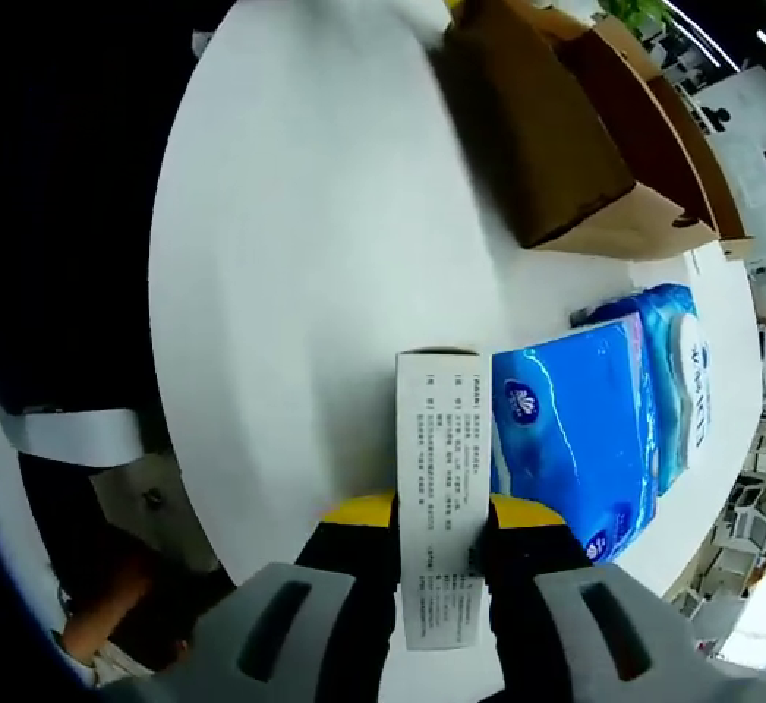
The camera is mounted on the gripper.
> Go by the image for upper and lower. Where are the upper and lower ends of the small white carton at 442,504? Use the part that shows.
441,353 and 441,650
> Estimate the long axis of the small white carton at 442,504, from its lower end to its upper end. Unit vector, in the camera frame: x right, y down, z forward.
(0.02, -0.99, 0.16)
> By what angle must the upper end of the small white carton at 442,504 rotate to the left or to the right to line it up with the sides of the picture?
0 degrees
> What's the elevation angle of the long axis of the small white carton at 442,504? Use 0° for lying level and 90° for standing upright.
4 degrees
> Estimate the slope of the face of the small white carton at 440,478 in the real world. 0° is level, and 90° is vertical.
18 degrees
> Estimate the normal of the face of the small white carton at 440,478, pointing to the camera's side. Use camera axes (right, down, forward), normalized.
(-0.12, -0.15, -0.98)
